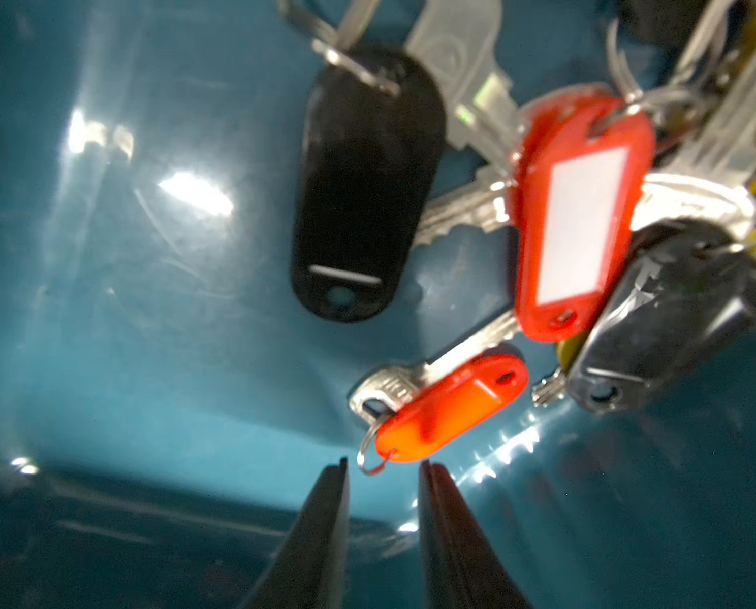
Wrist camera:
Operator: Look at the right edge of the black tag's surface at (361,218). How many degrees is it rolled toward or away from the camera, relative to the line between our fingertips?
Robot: Away by 3 deg
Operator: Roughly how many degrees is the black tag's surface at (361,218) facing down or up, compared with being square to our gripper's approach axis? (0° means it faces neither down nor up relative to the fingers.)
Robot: Down by 10 deg
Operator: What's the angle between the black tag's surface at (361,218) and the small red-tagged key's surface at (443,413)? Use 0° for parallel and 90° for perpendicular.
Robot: 8 deg
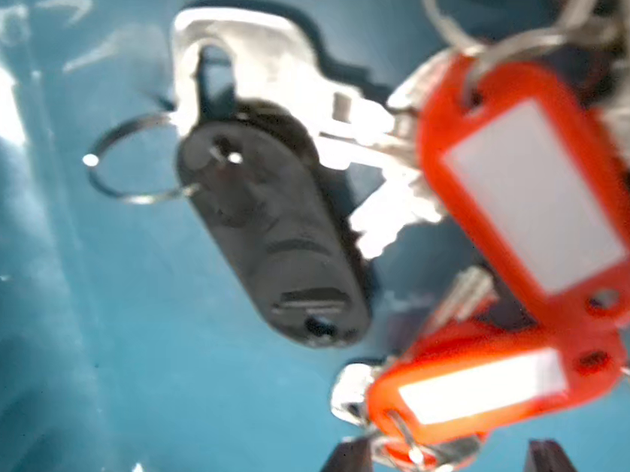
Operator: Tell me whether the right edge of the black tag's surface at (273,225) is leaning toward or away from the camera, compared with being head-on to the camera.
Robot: Toward
